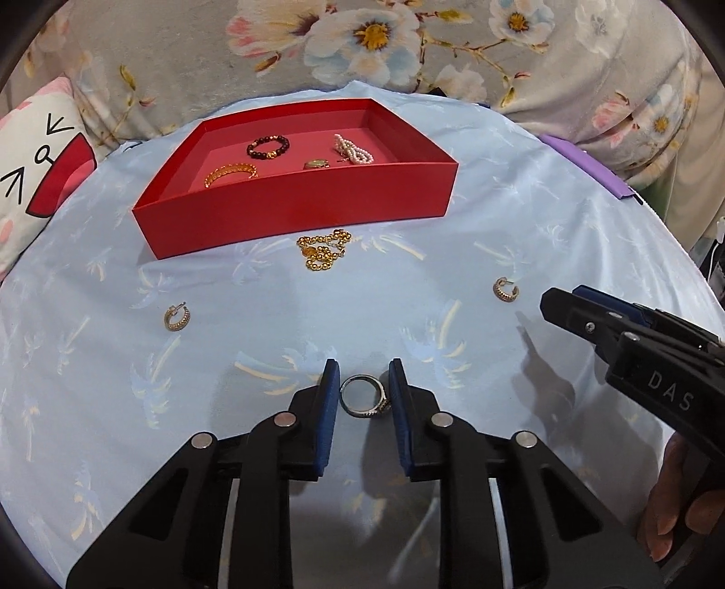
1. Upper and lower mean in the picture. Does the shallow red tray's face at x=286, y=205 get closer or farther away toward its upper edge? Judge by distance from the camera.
Closer
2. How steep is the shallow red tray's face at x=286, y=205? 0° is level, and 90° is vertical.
89 degrees
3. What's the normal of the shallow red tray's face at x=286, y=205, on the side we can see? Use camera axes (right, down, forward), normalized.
x=0.25, y=0.76, z=-0.60
